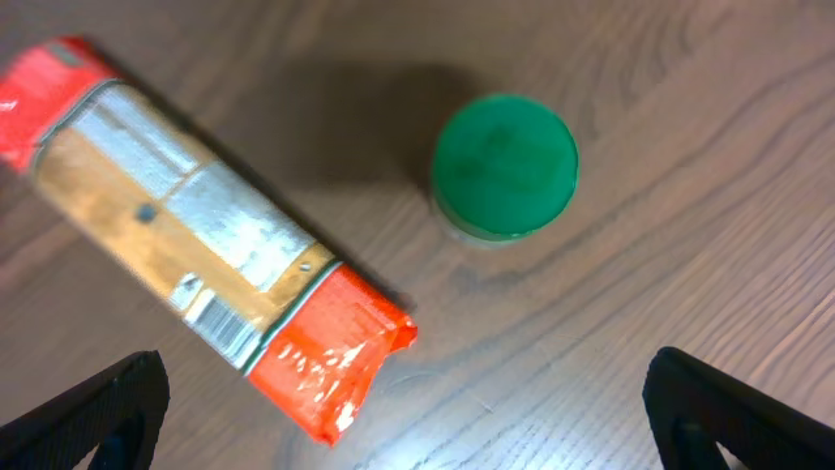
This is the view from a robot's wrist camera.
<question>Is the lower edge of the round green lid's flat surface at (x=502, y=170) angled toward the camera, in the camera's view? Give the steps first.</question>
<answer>Normal (right, down, forward): [-0.04, -0.09, -1.00]
Result: Yes</answer>
